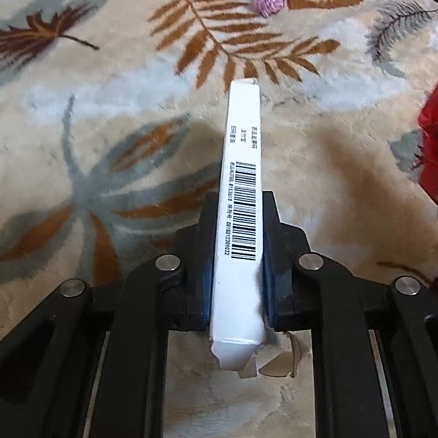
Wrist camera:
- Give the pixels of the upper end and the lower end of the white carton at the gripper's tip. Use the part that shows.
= (x=245, y=78) and (x=235, y=370)
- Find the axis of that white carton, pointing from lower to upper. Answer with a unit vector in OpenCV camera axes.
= [0.07, -0.80, 0.59]
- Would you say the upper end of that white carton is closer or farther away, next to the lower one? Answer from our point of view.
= farther away
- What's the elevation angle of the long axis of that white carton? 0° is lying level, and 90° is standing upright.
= 13°
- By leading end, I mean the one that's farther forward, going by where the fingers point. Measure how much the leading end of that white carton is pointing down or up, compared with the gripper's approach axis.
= up by 20°
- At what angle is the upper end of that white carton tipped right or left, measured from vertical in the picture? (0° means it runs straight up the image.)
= right by 2°
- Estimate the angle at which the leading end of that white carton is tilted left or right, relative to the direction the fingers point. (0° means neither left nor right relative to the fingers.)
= right by 2°
